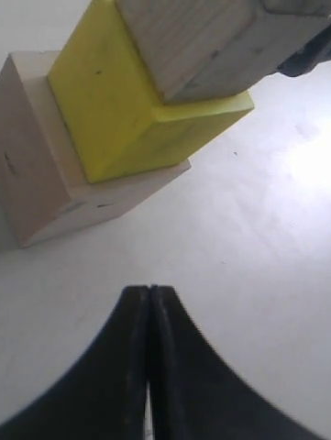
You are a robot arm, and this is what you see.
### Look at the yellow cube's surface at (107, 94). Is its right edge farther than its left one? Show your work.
Normal (right, down, forward): (-0.71, 0.29, -0.65)
Result: No.

